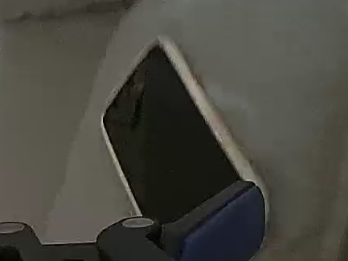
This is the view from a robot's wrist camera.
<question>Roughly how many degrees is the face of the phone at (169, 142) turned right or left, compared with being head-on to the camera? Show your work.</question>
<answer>Normal (right, down, forward): x=-0.72, y=-0.27, z=-0.64
Result: left by 49°</answer>
